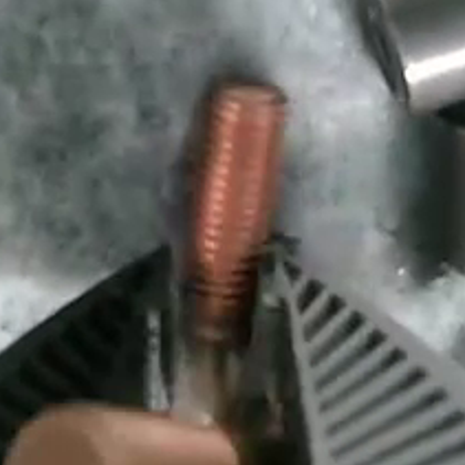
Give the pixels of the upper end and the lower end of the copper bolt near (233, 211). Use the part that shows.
(253, 82) and (212, 343)
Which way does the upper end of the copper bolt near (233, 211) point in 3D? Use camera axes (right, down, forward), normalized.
x=0.15, y=-0.93, z=-0.32
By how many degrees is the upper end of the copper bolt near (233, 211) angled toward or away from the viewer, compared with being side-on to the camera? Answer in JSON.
{"direction": "toward", "degrees": 18}
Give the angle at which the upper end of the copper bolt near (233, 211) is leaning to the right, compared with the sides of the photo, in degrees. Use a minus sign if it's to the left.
9
